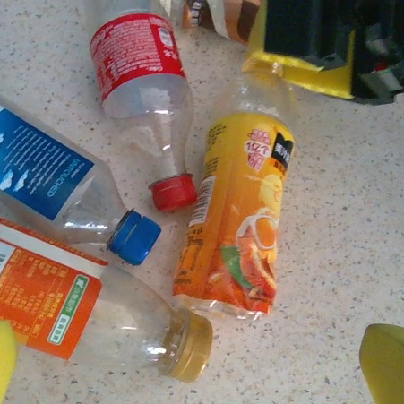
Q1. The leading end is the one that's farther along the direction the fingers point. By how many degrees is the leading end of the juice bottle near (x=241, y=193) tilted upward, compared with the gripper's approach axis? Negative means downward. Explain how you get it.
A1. Ends: upper (x=262, y=66); lower (x=220, y=314)
Axis, lower to upper (right, down, forward): (0.19, -0.91, 0.37)
Fingers: (-0.03, -0.42, 0.90)
Result: 43

